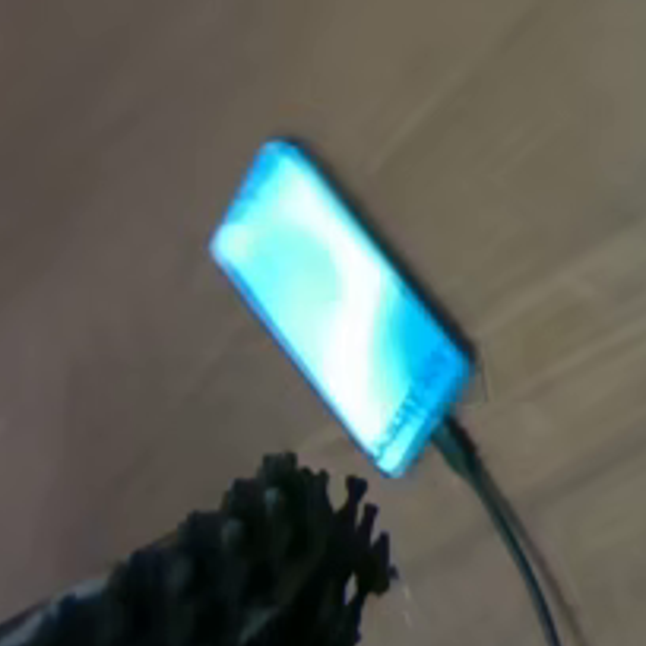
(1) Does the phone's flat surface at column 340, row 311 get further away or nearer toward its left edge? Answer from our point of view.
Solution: Further away.
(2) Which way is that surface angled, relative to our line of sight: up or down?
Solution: Down.
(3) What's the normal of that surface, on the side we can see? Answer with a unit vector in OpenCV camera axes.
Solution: (-0.78, 0.11, -0.61)
